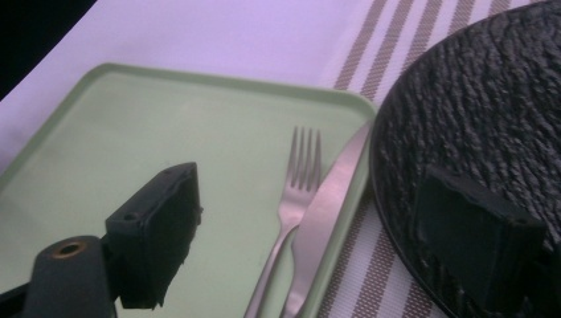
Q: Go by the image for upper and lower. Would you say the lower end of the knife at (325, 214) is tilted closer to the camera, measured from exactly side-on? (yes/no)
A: Yes.
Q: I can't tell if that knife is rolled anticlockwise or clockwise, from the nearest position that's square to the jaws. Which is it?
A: Clockwise.
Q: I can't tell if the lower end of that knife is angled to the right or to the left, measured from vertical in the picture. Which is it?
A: To the left.
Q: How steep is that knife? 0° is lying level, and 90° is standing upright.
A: 2°.
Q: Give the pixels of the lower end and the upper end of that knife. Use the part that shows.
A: (283, 317) and (363, 118)
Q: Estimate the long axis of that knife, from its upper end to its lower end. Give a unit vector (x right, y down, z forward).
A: x=-0.41, y=0.86, z=-0.29
